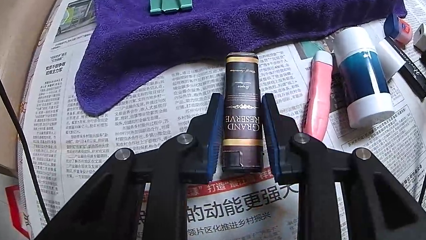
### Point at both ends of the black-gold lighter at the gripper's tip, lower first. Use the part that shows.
242,172 and 240,52

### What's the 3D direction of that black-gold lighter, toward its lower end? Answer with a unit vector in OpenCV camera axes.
(-0.04, 0.97, -0.22)

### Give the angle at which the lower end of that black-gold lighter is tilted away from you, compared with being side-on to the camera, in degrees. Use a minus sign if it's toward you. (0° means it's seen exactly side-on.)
-16

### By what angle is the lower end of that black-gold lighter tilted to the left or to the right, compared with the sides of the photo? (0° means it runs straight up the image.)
1 deg to the right.

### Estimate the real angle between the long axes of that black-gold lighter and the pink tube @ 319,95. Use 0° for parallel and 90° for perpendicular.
19 deg.

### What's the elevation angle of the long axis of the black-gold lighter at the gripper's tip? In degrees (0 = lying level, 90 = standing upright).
5 deg.

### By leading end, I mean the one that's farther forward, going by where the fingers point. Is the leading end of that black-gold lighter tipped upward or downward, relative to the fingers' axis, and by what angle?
42 deg upward.

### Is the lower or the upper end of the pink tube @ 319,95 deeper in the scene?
The upper end.

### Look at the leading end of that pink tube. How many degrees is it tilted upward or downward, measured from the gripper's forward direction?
35 deg upward.

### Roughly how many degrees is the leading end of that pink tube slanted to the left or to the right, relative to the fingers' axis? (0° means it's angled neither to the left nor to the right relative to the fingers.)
20 deg to the right.

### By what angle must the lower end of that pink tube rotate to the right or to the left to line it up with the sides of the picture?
Turn it 5 deg to the right.

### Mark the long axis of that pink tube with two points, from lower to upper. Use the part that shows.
314,140 and 322,50

